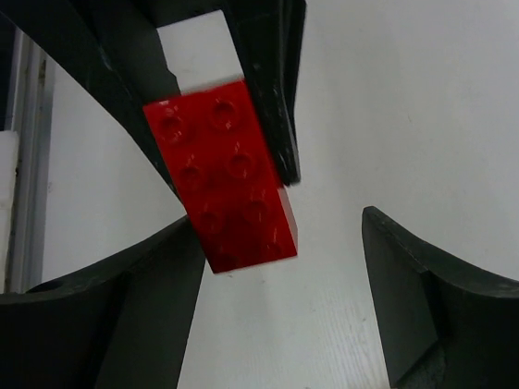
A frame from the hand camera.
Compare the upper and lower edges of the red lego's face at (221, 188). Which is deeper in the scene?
Lower
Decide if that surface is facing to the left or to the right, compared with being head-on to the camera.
Left
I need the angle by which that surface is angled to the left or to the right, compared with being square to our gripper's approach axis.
Right by 2°
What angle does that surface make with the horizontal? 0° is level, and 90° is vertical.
41°
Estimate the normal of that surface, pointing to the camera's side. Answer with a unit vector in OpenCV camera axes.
(-0.07, 0.38, -0.92)
